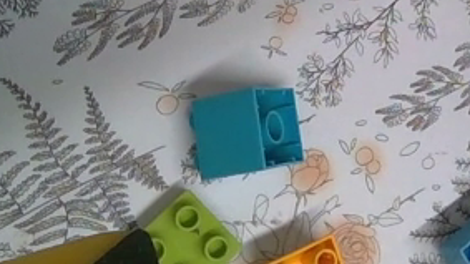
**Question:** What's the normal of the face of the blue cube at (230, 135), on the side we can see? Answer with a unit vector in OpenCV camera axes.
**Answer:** [-0.59, 0.03, -0.81]

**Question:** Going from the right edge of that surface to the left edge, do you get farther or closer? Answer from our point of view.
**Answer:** Farther

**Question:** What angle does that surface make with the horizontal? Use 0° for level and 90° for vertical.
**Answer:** 48 deg

